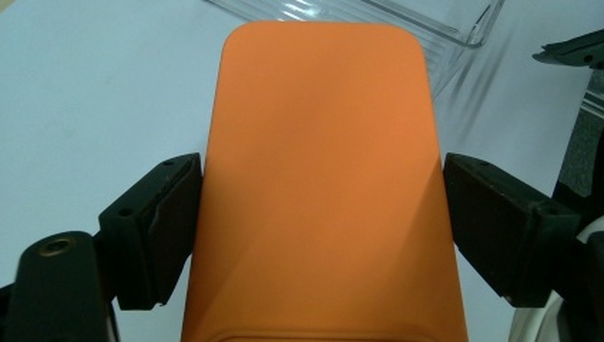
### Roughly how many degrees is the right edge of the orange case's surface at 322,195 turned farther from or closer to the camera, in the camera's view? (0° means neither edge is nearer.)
farther by 6 degrees

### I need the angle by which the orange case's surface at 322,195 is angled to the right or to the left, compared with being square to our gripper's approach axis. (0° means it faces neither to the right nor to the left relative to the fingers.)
right by 3 degrees

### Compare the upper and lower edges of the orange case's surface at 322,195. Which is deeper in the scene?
upper

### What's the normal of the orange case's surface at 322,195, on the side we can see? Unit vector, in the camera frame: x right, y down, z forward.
(0.04, -0.35, -0.93)

